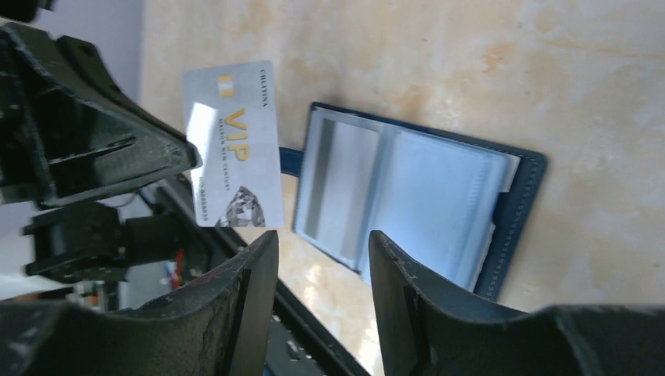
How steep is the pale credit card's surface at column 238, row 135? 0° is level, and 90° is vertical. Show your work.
Normal (right, down, forward): x=-0.20, y=0.16, z=-0.97
Up: x=-0.73, y=0.06, z=-0.68
Result: 35 deg
